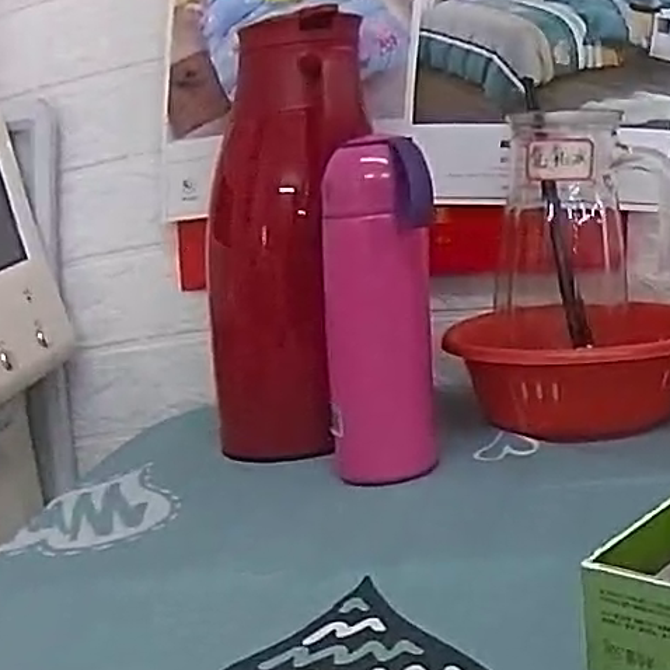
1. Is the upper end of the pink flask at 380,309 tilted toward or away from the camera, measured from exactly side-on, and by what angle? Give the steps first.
Ends: upper 378,134; lower 392,484
Axis, lower to upper (right, down, forward): [-0.10, -0.97, -0.22]
Result: toward by 12°
